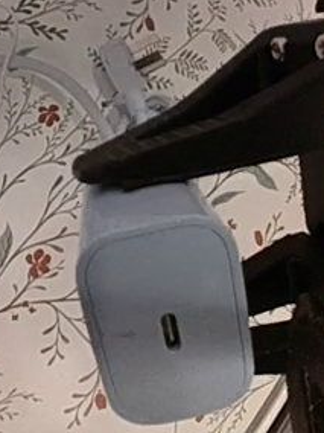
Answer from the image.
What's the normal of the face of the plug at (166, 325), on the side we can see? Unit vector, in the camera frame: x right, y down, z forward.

[0.14, 0.31, -0.94]

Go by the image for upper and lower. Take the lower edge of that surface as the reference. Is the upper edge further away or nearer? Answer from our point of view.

Nearer.

